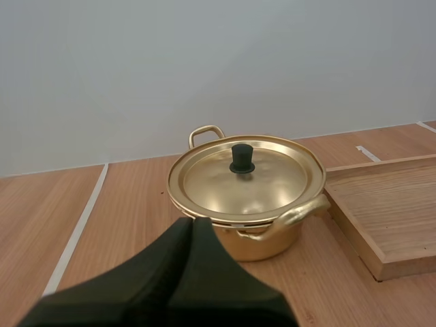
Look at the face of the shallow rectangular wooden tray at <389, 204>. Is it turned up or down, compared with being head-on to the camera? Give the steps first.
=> Normal (right, down, forward): (-0.09, -0.86, -0.51)
Result: Up
